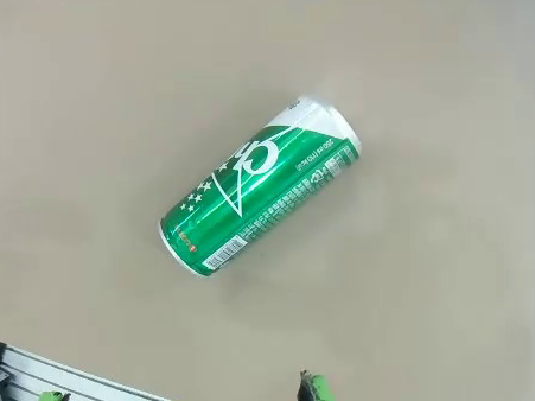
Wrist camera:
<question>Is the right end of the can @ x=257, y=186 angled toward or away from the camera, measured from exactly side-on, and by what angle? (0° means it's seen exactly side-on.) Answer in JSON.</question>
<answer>{"direction": "toward", "degrees": 8}</answer>
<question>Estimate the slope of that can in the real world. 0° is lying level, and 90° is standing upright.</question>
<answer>1°.</answer>
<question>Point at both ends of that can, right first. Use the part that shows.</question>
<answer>x=341, y=115 and x=175, y=258</answer>
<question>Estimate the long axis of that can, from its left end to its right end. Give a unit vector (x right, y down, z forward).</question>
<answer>x=0.76, y=-0.64, z=-0.13</answer>
